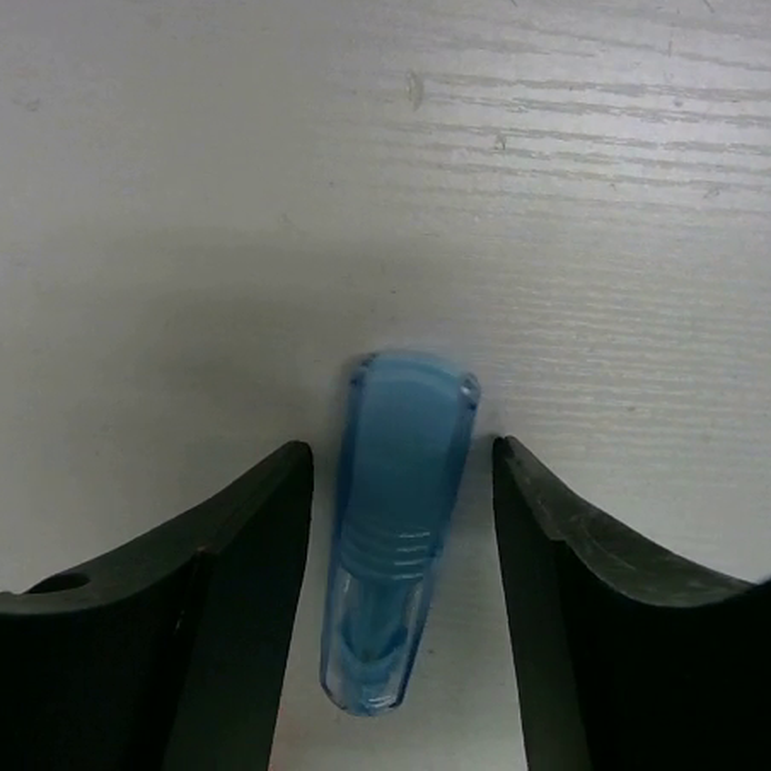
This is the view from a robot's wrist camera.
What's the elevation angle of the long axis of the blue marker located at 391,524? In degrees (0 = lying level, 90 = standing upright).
0 deg
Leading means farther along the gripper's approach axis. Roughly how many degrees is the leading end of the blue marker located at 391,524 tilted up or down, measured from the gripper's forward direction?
50 deg up
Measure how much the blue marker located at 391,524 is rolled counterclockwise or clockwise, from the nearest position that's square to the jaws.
14 deg clockwise
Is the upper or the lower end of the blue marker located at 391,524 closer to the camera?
upper
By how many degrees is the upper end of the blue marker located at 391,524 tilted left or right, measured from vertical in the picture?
10 deg right
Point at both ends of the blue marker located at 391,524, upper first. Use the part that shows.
422,354 and 356,714
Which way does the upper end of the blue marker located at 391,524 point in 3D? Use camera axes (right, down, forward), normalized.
(0.17, -0.96, -0.22)
